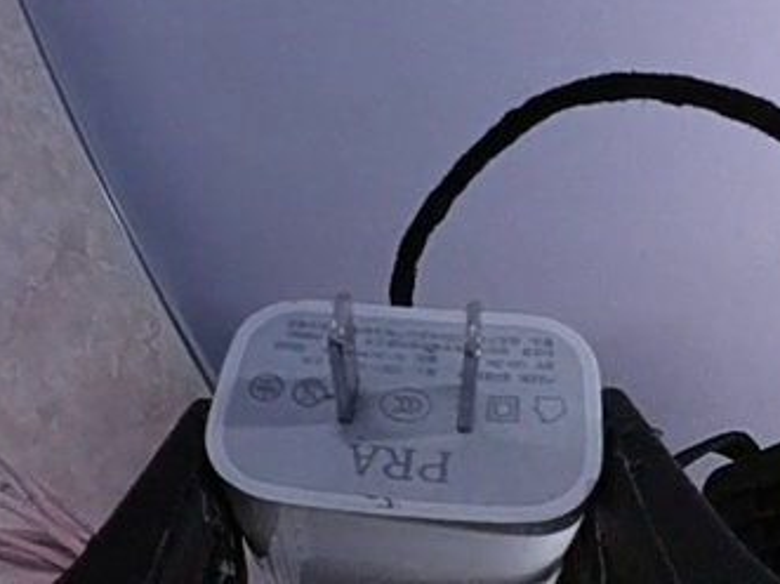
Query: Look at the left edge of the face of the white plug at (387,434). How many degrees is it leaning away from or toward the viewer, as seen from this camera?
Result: toward the viewer by 2 deg
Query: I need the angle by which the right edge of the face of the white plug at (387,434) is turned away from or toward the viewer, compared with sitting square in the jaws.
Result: away from the viewer by 4 deg
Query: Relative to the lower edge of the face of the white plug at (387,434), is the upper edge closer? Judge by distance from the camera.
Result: no
